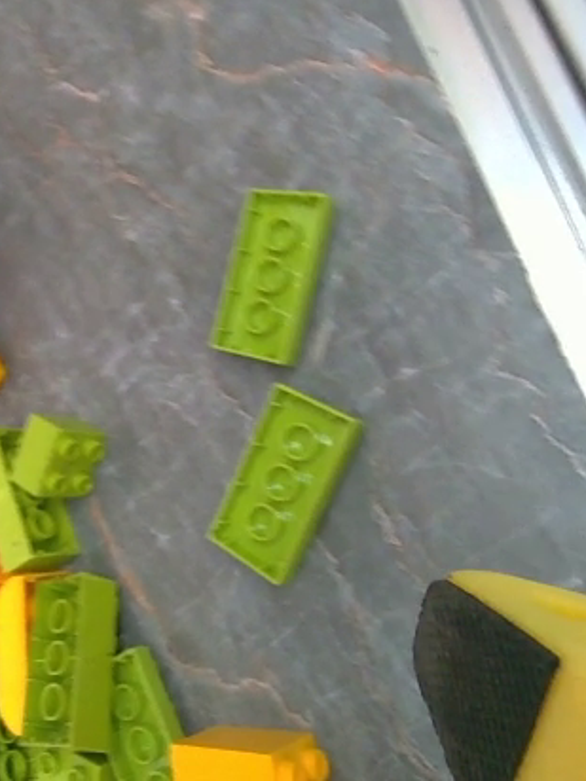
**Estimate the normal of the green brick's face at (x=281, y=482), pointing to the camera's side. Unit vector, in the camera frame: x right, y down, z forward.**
(-0.46, -0.13, -0.88)

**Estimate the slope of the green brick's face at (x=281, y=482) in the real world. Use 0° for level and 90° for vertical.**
2°

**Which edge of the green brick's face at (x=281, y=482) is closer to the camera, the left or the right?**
Right

